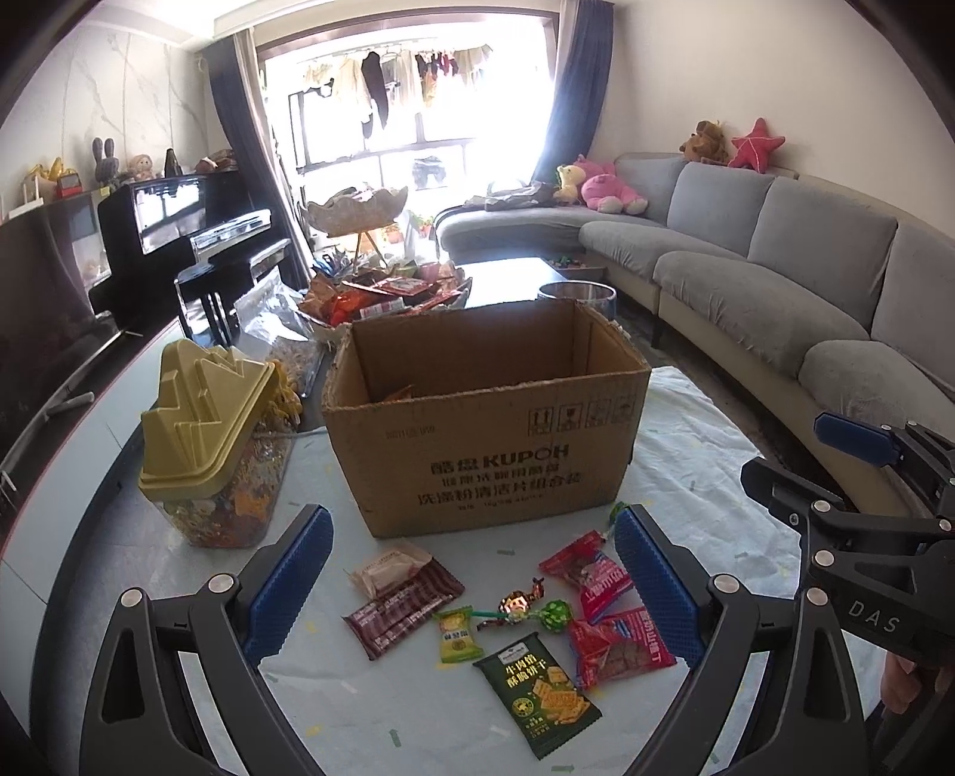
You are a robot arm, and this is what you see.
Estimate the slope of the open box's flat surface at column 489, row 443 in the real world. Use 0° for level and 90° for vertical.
89°
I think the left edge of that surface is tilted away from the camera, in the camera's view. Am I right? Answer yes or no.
no
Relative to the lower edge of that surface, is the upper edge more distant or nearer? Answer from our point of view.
nearer
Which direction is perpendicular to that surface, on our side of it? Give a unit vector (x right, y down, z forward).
x=0.13, y=0.56, z=-0.82
